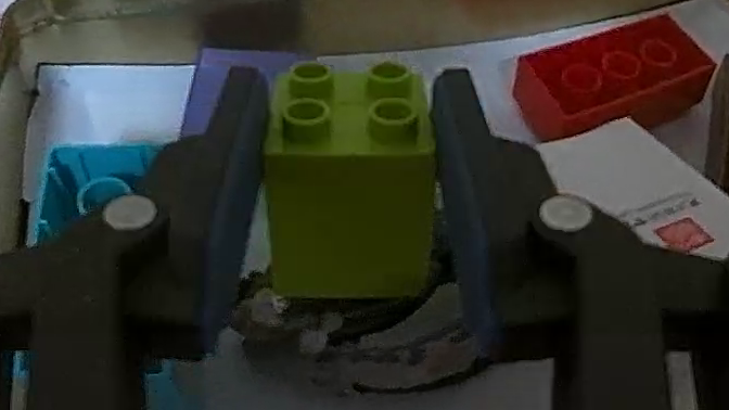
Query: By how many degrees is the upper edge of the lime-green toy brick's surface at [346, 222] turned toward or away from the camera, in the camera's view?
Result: Toward the camera by 48°
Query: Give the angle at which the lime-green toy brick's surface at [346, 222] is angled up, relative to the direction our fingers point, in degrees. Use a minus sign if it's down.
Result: -6
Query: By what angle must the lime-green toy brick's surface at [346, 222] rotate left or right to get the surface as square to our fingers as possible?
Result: Turn it right by 3°
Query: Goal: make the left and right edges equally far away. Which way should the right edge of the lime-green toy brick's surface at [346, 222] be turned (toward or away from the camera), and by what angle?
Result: Turn it away from the camera by 3°
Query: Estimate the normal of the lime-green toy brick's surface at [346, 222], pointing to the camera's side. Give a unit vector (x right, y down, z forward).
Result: x=-0.02, y=0.72, z=-0.69
